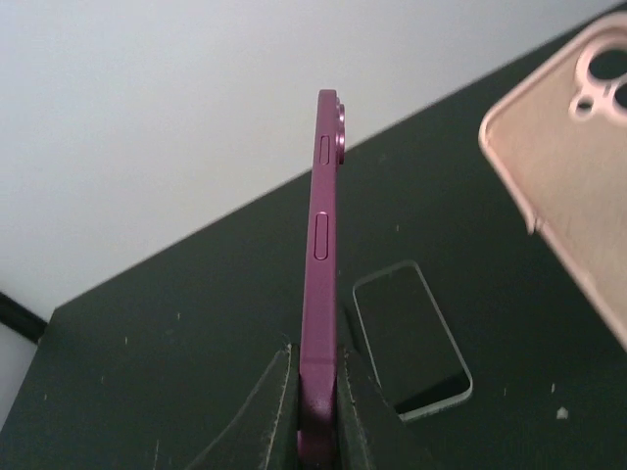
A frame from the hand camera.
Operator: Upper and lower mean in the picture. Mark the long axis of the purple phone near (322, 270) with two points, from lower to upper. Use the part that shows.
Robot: (314, 463) and (329, 90)
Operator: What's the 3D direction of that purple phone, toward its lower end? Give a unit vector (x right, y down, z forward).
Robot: (-0.05, 0.74, -0.67)
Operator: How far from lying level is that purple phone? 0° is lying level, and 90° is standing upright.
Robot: 5°
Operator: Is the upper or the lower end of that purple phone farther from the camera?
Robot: Upper
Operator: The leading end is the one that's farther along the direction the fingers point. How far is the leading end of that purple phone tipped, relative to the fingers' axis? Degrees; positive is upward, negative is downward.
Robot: 22
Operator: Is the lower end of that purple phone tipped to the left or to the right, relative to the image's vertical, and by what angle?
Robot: Left by 2°
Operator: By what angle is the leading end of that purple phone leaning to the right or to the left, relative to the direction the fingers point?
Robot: Right by 2°
